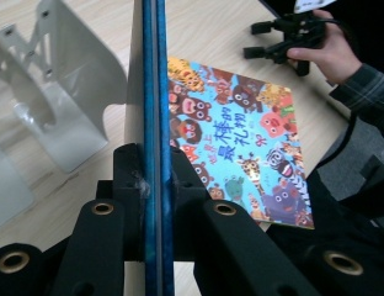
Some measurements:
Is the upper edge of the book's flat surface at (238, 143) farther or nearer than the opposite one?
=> Farther.
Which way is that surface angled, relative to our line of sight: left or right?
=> Right.
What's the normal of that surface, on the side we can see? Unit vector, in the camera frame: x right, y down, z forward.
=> [0.44, -0.38, -0.82]
